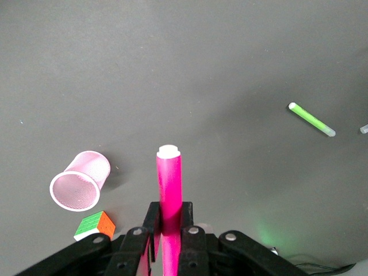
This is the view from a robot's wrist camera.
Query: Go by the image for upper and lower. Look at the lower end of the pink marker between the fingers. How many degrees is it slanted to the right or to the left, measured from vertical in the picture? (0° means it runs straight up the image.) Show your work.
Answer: Ends: lower <173, 275>; upper <168, 145>
Result: Right by 2 degrees.
